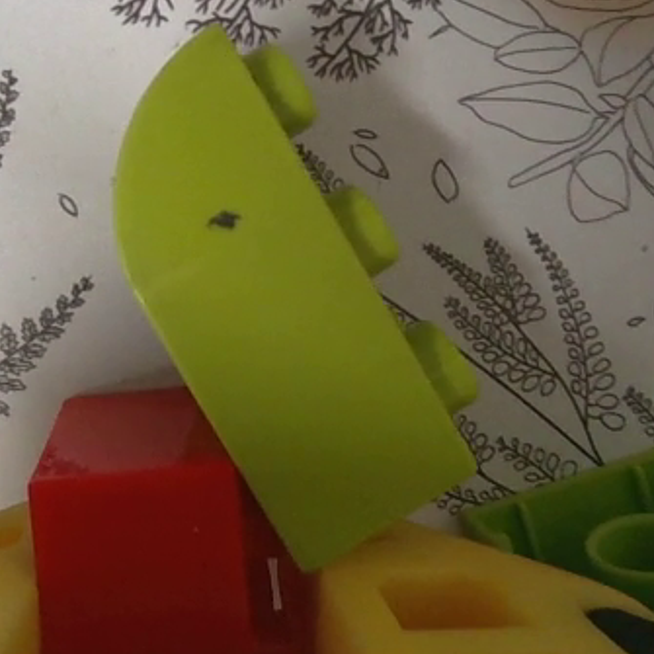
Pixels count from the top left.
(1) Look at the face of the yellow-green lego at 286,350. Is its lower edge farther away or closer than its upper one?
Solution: Farther away.
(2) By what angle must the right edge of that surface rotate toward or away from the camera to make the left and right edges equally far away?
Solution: Turn it toward the camera by 5 degrees.
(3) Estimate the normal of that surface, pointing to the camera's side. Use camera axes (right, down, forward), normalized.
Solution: (0.14, 0.16, -0.98)
